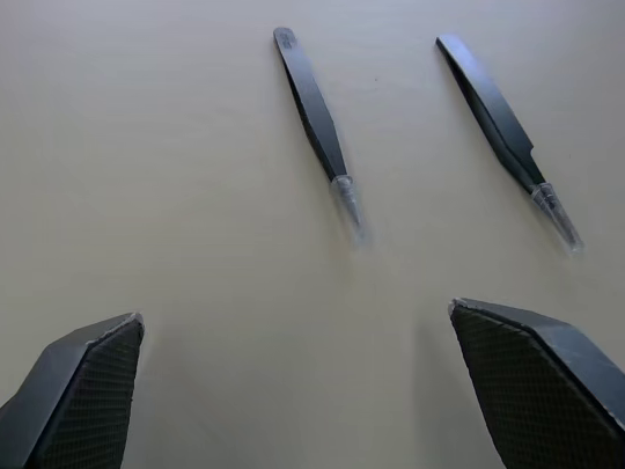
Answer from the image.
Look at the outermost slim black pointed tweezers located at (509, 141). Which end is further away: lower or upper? upper
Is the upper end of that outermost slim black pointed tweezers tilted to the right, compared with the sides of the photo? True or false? false
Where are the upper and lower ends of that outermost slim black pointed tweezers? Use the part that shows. (443, 33) and (576, 251)
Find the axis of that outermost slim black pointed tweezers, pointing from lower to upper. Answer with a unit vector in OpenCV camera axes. (-0.22, -0.81, 0.54)
